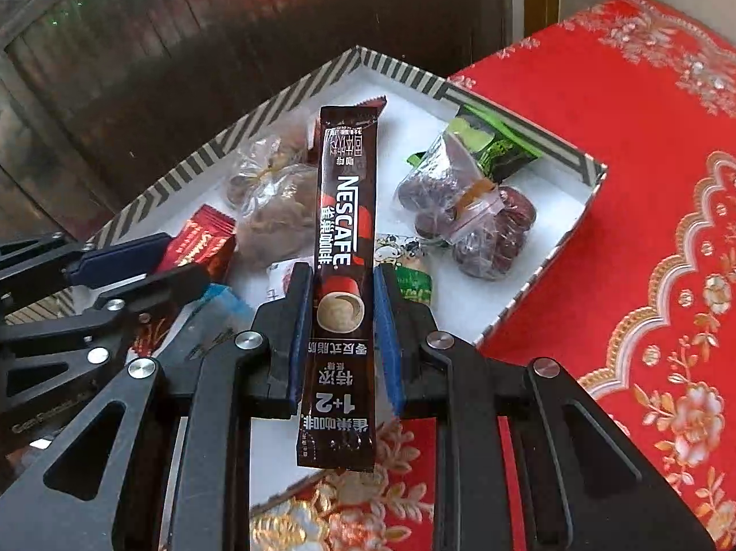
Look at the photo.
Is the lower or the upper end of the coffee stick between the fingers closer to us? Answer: the lower end
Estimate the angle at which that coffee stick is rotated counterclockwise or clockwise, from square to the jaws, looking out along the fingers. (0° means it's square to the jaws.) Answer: clockwise by 3 degrees
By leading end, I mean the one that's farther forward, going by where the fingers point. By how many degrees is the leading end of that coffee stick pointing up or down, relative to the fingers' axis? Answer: up by 46 degrees
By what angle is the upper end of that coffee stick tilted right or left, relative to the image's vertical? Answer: right by 2 degrees
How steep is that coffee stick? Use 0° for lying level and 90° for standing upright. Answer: 9 degrees
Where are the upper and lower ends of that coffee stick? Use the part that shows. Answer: (349, 100) and (336, 471)
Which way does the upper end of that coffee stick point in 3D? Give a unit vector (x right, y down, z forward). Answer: x=0.01, y=-0.96, z=0.27
